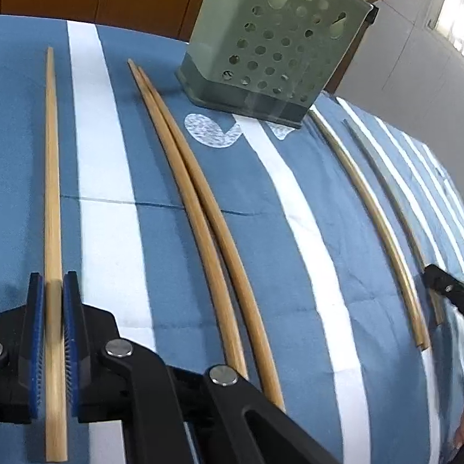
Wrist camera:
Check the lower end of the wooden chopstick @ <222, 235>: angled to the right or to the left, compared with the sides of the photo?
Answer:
to the right
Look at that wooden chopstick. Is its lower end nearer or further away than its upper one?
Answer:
nearer
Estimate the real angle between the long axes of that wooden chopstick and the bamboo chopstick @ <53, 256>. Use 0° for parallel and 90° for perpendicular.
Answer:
6 degrees
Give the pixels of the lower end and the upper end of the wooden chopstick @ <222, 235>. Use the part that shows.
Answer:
<276, 413> and <138, 66>
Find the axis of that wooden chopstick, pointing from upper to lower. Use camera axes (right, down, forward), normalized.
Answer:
[0.38, 0.84, -0.39]
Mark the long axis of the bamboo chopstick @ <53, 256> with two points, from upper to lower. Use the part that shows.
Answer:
<50, 47> and <56, 462>
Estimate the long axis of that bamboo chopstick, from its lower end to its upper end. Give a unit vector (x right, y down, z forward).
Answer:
[-0.31, -0.83, 0.47]
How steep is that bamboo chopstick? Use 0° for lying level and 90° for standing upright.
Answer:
1 degree
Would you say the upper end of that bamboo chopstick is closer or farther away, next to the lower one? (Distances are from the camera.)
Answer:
farther away
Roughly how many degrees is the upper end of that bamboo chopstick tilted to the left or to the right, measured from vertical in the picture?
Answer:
to the left by 1 degree
